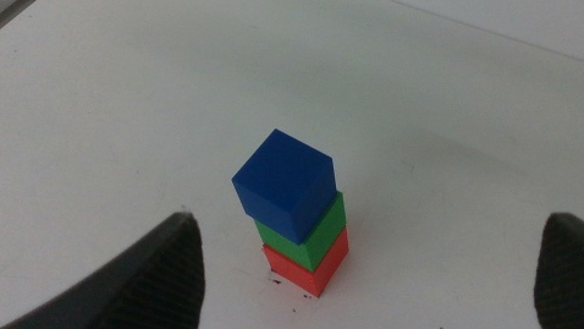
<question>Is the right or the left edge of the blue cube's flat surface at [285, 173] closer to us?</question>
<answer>right</answer>
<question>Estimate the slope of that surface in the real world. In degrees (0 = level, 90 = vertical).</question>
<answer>3°</answer>
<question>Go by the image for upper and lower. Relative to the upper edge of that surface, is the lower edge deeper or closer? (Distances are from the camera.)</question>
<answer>closer</answer>
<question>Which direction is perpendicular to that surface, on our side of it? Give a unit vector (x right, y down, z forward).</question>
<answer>(-0.14, -0.48, -0.87)</answer>
